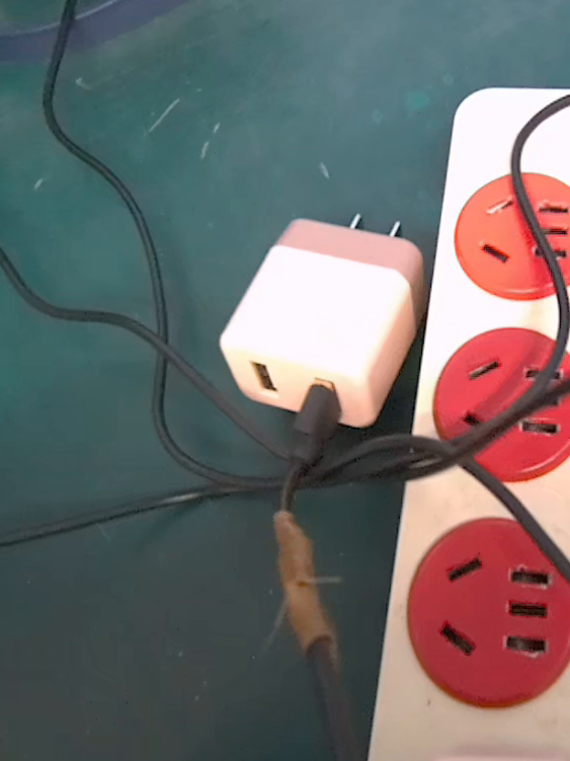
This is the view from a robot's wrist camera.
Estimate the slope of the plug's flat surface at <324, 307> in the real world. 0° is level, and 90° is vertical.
1°

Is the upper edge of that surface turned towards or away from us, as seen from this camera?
Away

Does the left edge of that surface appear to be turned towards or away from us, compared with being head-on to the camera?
Away

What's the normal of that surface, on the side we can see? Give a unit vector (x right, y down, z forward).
x=-0.29, y=-0.45, z=-0.84

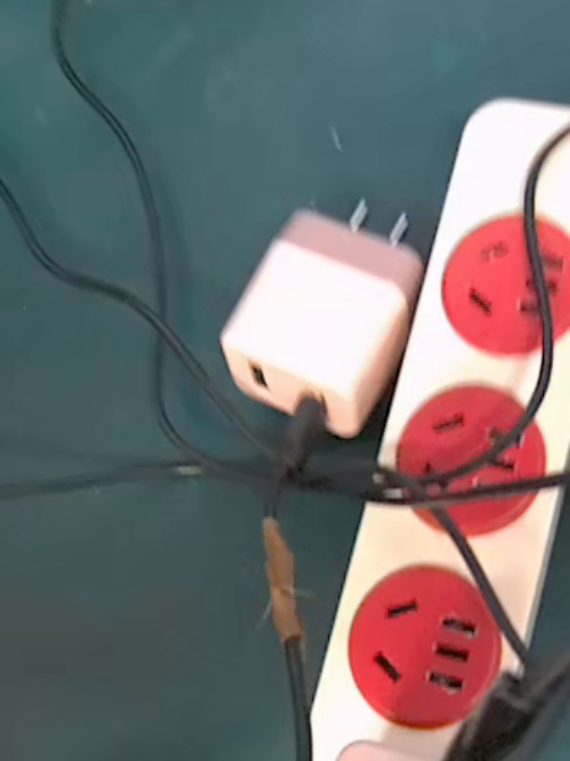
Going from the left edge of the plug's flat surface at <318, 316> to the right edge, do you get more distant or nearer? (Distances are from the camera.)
Nearer

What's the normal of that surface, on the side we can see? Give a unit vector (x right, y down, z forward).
x=-0.23, y=-0.40, z=-0.89

